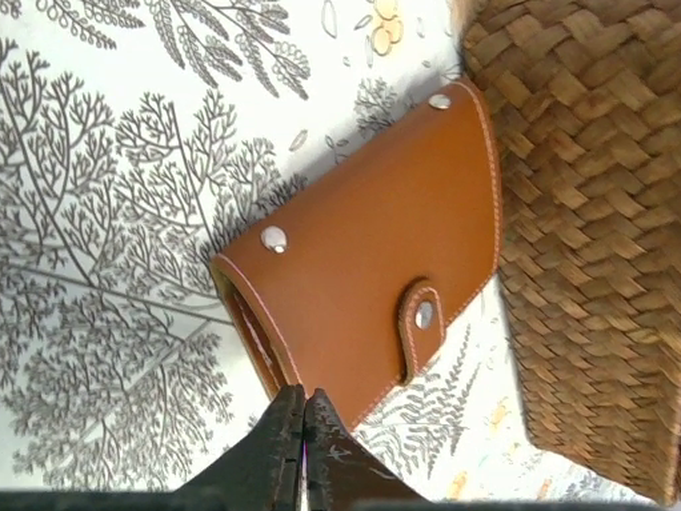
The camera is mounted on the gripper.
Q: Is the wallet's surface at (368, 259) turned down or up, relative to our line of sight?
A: down
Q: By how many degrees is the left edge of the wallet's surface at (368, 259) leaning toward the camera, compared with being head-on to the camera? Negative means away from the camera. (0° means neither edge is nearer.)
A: 47
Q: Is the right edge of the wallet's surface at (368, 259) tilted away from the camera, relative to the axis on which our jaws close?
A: yes
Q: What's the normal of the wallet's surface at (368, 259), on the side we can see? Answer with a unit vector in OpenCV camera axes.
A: [0.69, 0.18, -0.70]
